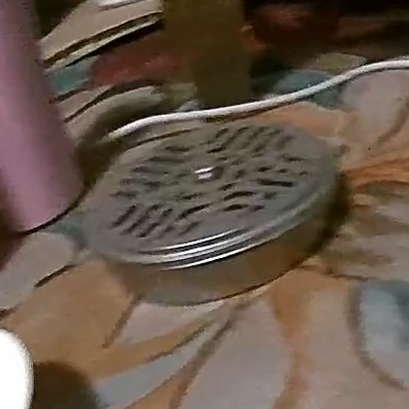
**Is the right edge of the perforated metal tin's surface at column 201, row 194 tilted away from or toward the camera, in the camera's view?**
Toward

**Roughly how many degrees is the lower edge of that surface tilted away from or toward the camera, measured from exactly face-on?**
Toward by 58 deg

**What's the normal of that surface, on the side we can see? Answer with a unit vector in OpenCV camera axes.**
x=-0.23, y=-0.82, z=-0.53

